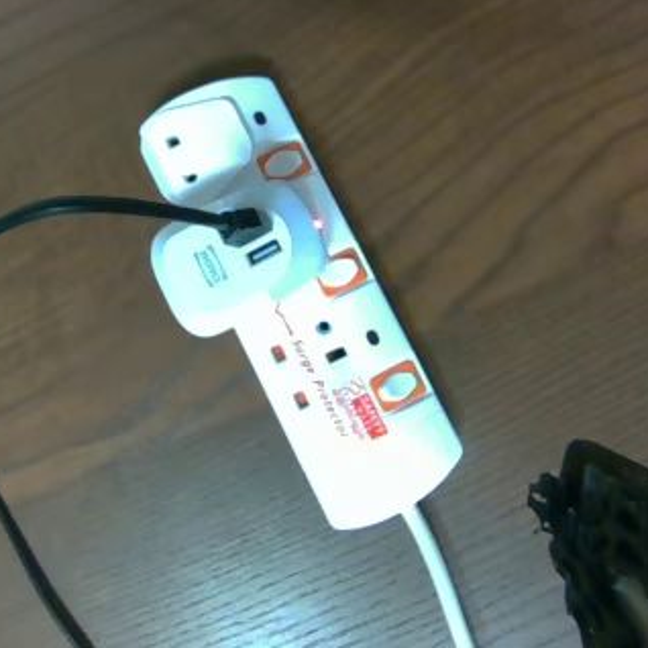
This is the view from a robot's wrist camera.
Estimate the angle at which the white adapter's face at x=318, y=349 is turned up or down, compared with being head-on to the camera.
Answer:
Down by 6°
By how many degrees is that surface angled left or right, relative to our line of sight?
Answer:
Left by 1°
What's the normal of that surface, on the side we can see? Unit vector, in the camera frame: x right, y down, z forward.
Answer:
[-0.01, 0.07, -1.00]
